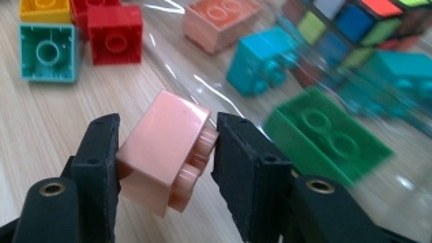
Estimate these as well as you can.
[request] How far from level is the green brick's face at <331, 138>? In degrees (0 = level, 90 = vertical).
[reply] 6°
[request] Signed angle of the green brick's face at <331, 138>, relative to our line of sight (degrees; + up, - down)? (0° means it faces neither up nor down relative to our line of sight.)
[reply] 31
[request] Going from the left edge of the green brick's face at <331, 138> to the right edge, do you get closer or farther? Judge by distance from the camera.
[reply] farther
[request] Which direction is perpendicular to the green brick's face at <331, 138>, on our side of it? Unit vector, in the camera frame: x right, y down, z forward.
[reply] [0.19, -0.50, -0.85]
